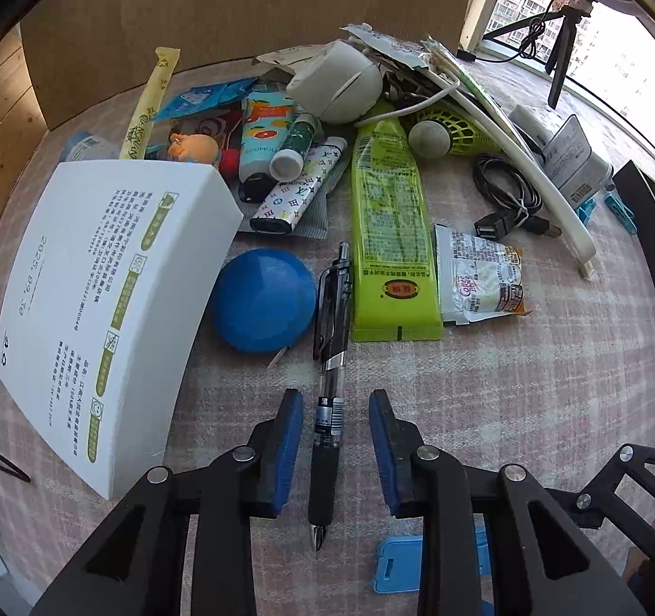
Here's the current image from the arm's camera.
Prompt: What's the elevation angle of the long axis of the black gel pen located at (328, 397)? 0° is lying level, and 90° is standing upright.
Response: 0°

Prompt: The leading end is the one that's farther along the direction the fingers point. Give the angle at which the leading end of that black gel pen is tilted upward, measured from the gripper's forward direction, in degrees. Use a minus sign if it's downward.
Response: 59

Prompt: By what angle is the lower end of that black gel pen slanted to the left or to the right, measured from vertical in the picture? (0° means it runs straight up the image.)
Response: 4° left

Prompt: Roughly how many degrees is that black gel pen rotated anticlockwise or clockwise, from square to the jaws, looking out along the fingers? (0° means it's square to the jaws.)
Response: 4° clockwise

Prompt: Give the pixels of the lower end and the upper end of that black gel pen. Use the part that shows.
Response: (319, 551) and (338, 241)

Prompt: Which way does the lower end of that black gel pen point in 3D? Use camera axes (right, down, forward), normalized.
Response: x=-0.07, y=0.95, z=-0.31

